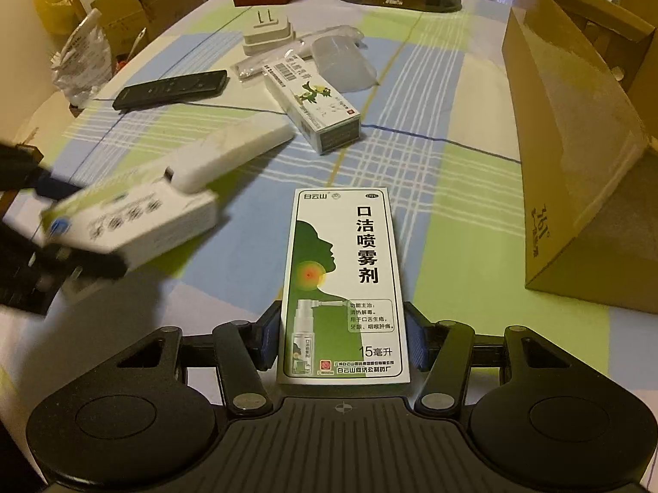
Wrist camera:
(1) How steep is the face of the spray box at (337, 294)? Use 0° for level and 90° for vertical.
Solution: 1 deg
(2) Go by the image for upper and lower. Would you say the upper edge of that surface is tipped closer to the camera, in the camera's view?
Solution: no
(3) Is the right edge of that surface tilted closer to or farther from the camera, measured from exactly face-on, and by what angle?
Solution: 2 deg closer to the camera
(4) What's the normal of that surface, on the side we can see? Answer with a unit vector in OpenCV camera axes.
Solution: x=-0.06, y=-0.47, z=-0.88
